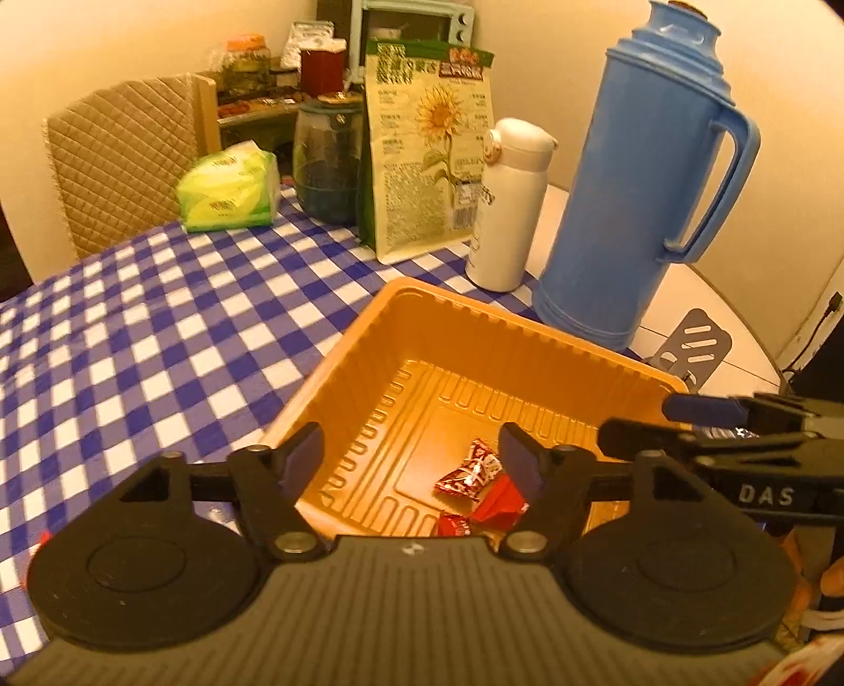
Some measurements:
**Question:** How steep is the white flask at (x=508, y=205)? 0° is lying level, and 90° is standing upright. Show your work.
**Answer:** Ends: lower (x=489, y=289); upper (x=525, y=121)
Axis, upper to lower (right, down, forward): x=-0.08, y=0.70, z=0.71
Up: x=0.11, y=-0.69, z=-0.72
Result: 88°

